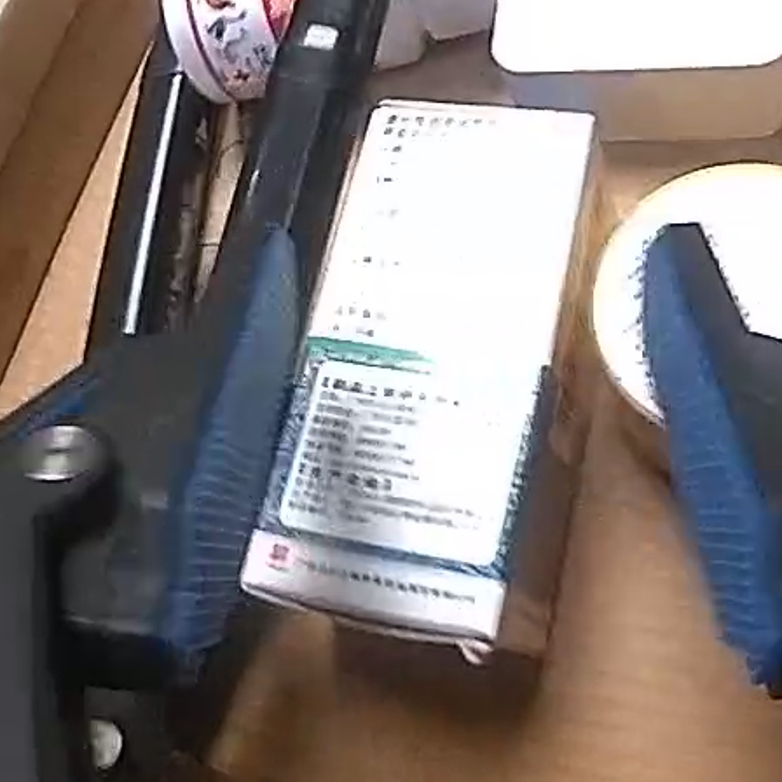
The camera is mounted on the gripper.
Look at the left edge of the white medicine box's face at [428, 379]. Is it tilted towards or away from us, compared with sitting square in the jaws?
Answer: away from us
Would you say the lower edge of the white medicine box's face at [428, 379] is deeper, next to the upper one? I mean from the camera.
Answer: nope
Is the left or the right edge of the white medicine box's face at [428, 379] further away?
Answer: the left edge
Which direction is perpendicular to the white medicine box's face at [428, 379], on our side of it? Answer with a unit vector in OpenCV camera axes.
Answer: (-0.29, -0.31, -0.91)
